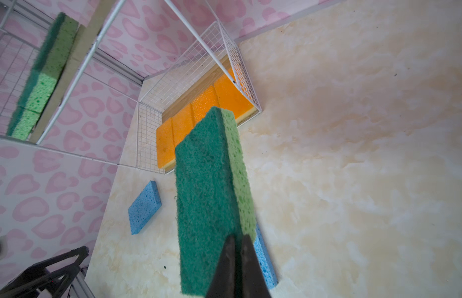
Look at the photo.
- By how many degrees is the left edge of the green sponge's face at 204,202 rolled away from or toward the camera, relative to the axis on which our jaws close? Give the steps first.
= Normal (right, down, forward): [-0.72, -0.19, -0.67]
Line between the fingertips: [1.00, 0.00, -0.03]
Result: 44 degrees away from the camera
